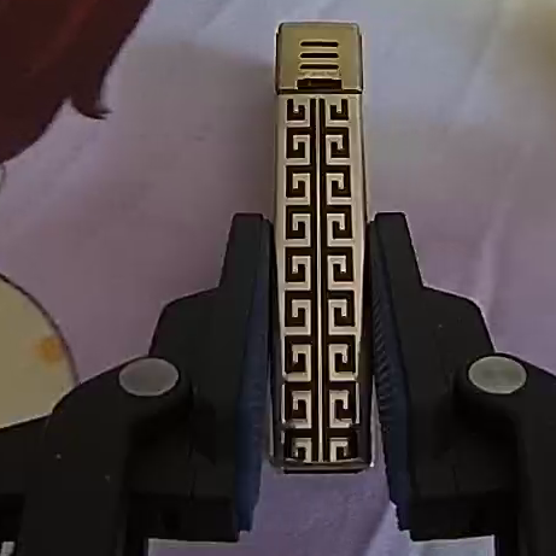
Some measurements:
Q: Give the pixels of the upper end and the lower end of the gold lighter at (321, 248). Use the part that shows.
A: (319, 23) and (322, 472)
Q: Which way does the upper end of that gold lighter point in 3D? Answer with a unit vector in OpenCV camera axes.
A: (0.02, -0.97, 0.25)
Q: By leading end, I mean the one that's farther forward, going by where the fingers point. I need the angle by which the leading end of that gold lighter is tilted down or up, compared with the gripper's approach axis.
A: Up by 42°.
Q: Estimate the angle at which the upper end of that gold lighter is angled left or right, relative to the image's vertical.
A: 0°.
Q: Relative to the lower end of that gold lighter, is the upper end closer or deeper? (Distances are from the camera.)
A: Deeper.
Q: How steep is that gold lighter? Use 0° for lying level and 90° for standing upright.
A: 1°.
